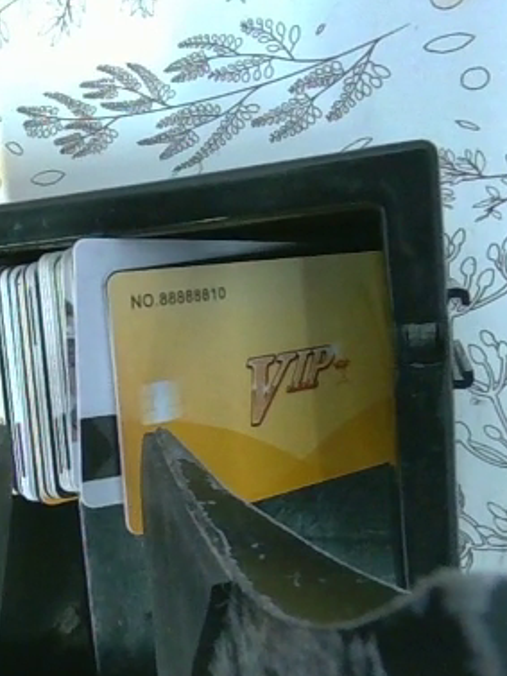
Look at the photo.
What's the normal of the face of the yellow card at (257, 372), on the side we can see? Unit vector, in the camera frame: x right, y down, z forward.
x=0.64, y=0.03, z=-0.76

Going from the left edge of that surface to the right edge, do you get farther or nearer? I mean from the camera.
Farther

